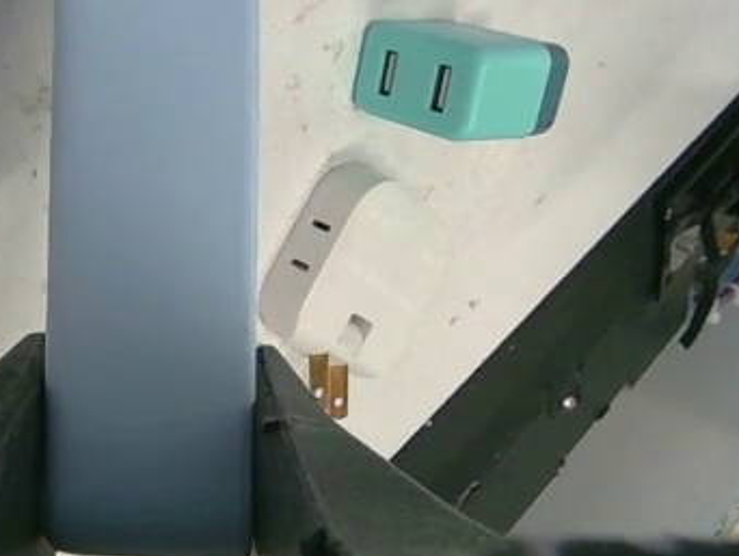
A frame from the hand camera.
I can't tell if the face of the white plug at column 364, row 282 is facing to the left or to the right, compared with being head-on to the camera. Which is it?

to the right

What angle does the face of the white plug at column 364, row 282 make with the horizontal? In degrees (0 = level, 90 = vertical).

1 deg

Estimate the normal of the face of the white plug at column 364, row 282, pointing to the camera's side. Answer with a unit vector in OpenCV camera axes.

(0.75, 0.38, -0.54)

